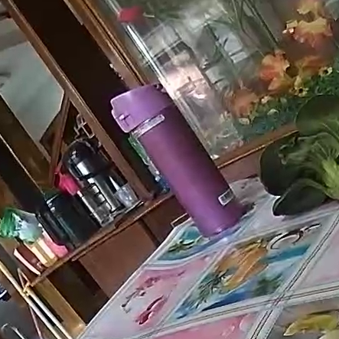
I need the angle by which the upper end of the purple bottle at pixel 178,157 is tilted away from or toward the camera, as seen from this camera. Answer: 3 degrees toward the camera
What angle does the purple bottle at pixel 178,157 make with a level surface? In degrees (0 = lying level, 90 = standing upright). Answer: 89 degrees
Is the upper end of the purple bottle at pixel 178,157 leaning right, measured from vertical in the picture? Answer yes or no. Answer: no
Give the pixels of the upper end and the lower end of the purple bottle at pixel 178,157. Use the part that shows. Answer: 129,87 and 228,229
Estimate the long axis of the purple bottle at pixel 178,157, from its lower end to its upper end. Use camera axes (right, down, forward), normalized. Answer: [-0.57, -0.82, -0.05]
